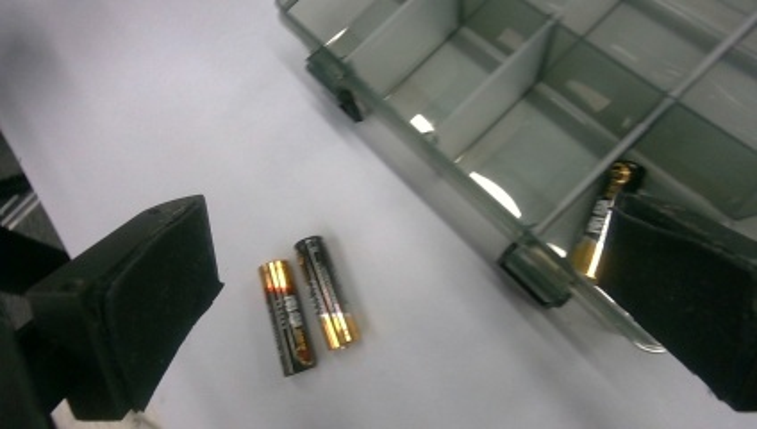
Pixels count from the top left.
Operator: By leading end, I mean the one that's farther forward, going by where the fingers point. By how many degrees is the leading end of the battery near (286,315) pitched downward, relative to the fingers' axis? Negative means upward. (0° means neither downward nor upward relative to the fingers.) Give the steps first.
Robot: Ends: upper (273,261); lower (299,371)
Axis, lower to upper (right, down, forward): [-0.30, -0.89, 0.33]
Fingers: [-0.01, -0.31, 0.95]
Result: -52
